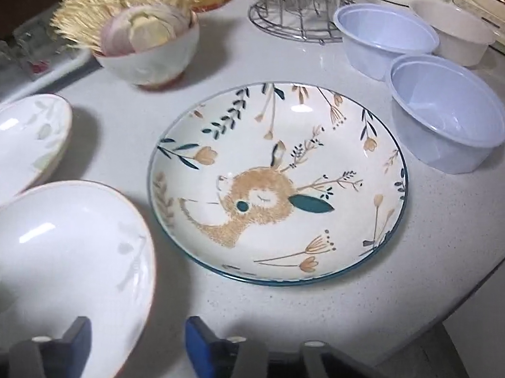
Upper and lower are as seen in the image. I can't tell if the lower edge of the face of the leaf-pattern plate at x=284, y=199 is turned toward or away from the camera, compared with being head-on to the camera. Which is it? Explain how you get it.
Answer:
Normal (right, down, forward): [-0.09, -0.63, -0.77]
Result: toward
